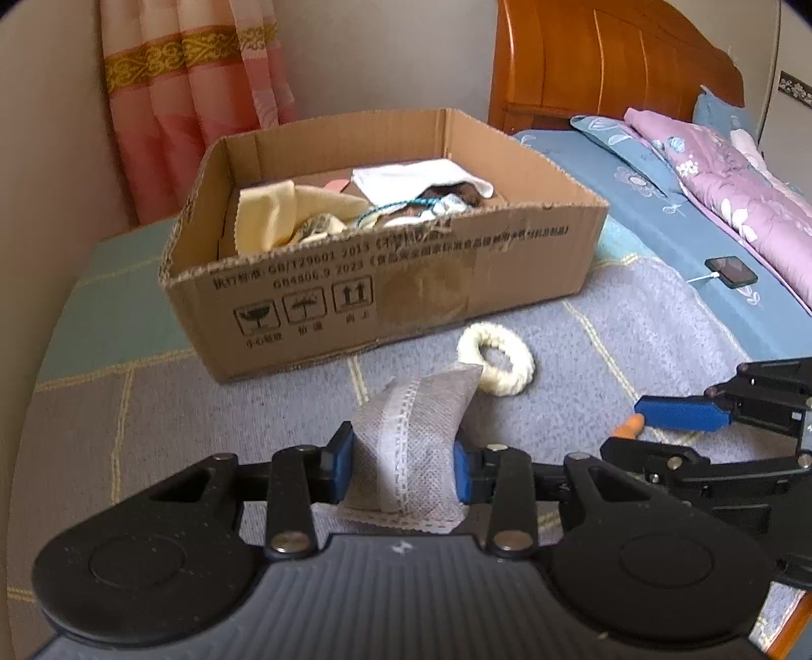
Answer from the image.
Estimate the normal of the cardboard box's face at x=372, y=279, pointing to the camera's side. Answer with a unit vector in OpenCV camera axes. x=0.34, y=0.68, z=-0.64
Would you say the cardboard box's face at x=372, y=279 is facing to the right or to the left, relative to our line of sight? to the right
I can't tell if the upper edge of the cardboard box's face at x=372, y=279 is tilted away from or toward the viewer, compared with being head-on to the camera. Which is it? toward the viewer
